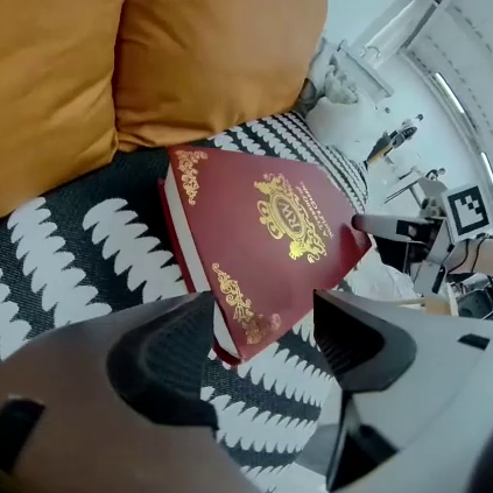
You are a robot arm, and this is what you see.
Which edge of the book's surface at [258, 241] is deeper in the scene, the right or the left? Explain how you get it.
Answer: Normal (right, down, forward): (0.46, -0.36, -0.81)
Result: the right edge
